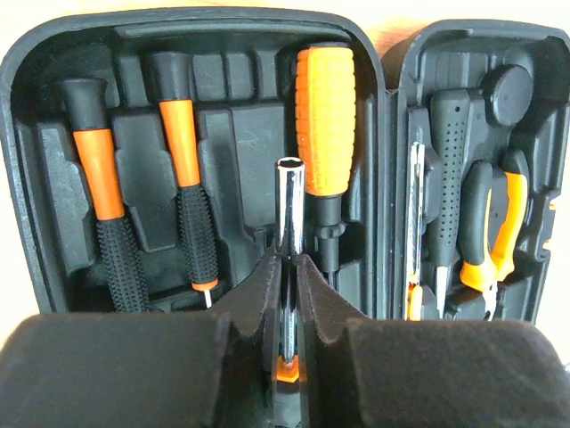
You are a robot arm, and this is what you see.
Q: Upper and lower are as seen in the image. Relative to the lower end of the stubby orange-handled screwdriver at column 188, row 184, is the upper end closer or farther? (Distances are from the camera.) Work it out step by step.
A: Ends: upper column 166, row 52; lower column 209, row 306
Axis, lower to upper (right, down, forward): x=-0.08, y=-0.95, z=-0.29
Result: Closer.
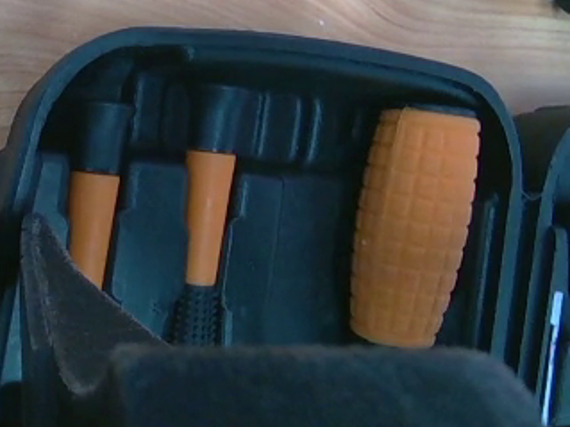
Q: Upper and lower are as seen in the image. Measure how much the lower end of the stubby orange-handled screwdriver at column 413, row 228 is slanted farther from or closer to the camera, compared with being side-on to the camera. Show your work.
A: Ends: lower column 392, row 347; upper column 434, row 110
Axis, upper to lower (right, down, forward): x=-0.17, y=0.98, z=0.11
Result: Farther by 6 degrees.
